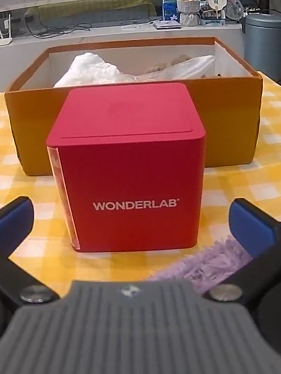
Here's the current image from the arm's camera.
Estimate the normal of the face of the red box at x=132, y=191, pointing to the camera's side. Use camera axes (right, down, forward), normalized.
(0.04, 0.61, -0.79)
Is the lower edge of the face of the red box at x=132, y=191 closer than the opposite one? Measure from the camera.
nope
